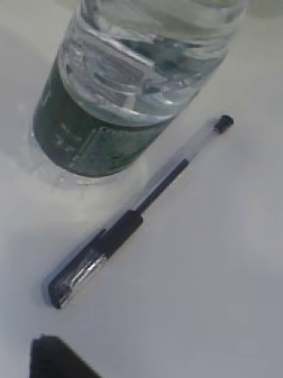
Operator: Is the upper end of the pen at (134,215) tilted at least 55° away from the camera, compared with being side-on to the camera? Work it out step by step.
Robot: Ends: upper (229,116); lower (50,303)
Axis, lower to upper (right, down, forward): x=0.57, y=-0.64, z=0.52
Result: No
